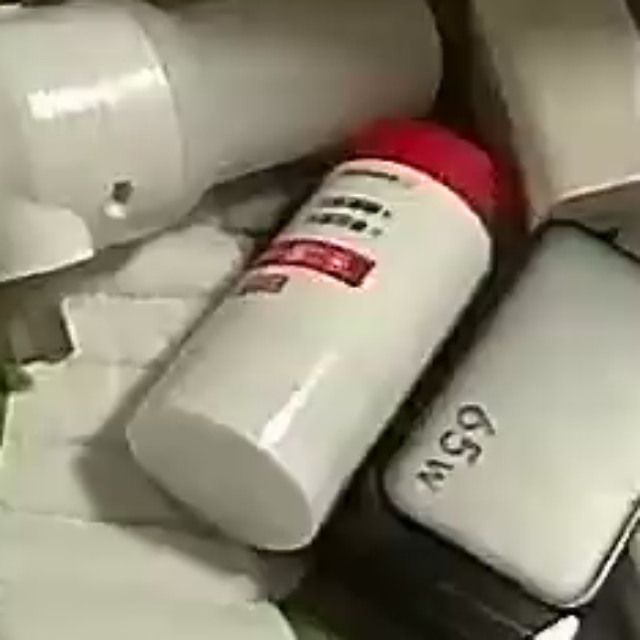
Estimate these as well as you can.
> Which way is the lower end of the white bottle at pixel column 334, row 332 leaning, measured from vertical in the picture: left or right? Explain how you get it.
Ends: lower column 195, row 523; upper column 466, row 136
Result: left
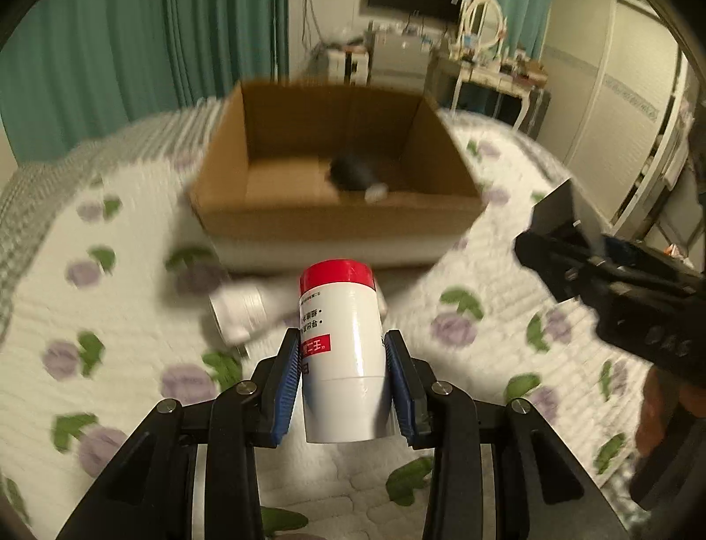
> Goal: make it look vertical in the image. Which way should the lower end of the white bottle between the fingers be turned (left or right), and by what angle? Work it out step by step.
Ends: lower column 345, row 442; upper column 338, row 259
Result: turn it left by 2 degrees
